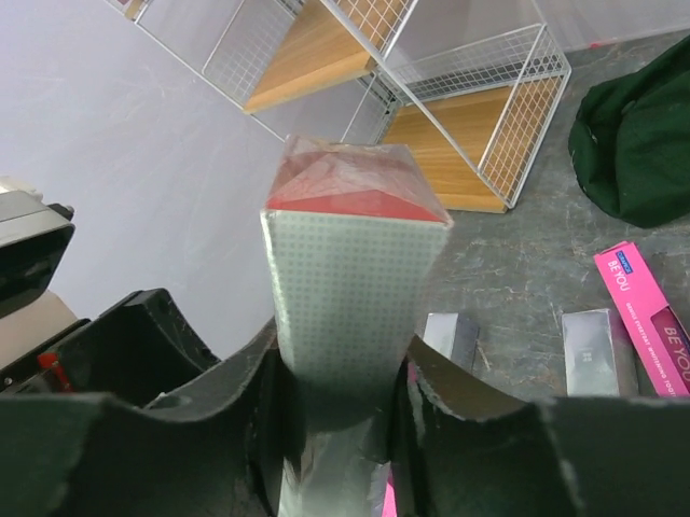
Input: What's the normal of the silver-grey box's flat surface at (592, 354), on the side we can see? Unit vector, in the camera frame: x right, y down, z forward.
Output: x=-0.74, y=-0.41, z=-0.53
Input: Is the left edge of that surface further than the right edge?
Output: Yes.
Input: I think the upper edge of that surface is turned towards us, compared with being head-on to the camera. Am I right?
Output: No.
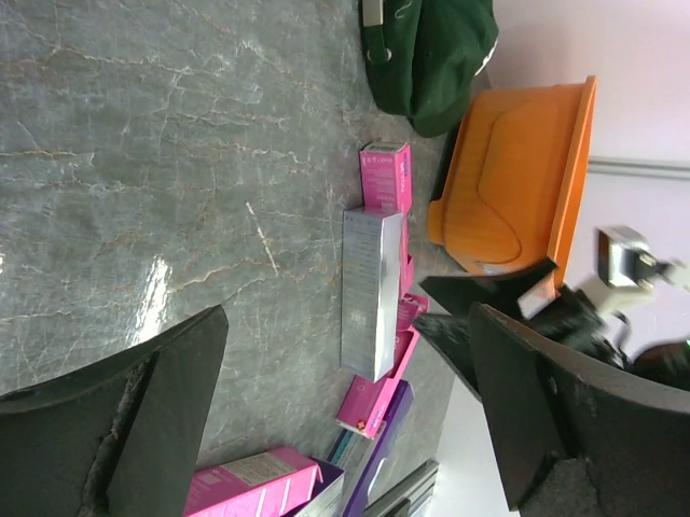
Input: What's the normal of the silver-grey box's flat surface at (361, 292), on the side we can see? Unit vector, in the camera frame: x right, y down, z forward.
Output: x=-0.64, y=0.22, z=-0.73
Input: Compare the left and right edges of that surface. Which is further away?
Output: Left.
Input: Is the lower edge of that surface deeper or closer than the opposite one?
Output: Deeper.
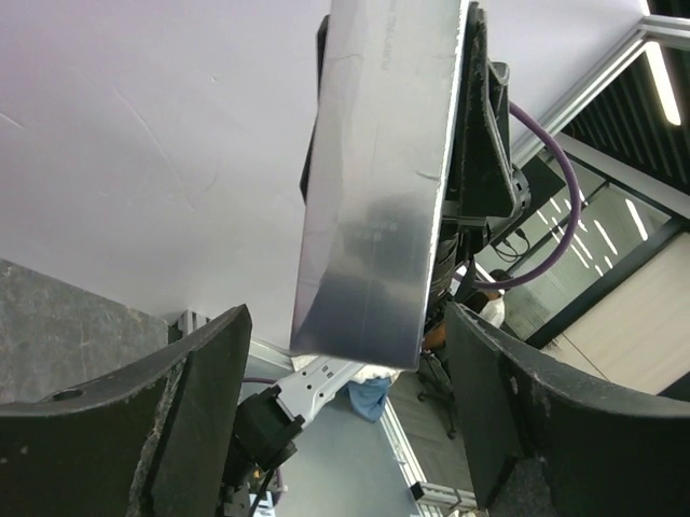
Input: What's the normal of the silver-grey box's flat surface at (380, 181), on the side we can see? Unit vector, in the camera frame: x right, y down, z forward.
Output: x=-0.11, y=0.01, z=-0.99
